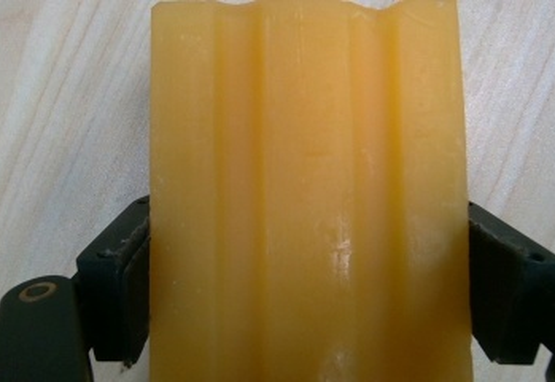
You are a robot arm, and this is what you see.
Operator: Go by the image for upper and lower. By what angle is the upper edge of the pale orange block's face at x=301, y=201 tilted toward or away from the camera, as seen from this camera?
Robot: away from the camera by 1°
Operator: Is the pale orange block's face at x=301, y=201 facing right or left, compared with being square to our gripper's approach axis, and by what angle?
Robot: right by 1°
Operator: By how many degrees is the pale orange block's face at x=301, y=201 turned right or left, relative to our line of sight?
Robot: right by 6°
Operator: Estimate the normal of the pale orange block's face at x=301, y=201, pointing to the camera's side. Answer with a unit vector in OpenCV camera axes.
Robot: [0.04, -0.04, -1.00]
